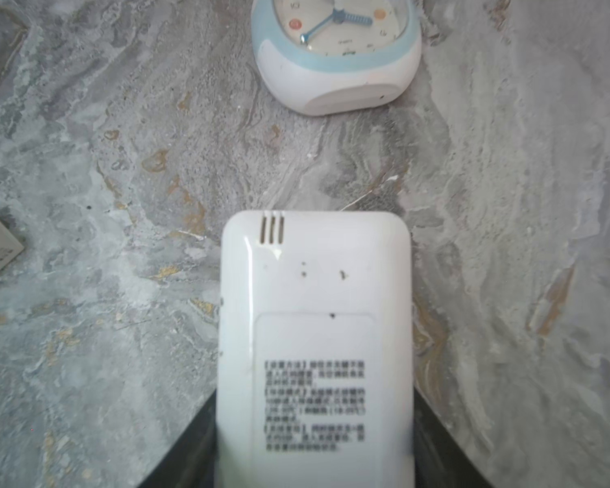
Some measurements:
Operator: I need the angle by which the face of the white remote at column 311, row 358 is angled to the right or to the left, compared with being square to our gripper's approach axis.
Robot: 1 degree to the left
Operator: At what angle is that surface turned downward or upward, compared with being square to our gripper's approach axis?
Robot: 33 degrees upward
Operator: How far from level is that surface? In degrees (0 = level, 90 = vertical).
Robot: 10 degrees
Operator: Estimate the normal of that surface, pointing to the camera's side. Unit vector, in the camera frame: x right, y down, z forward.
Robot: [-0.02, -0.10, -1.00]
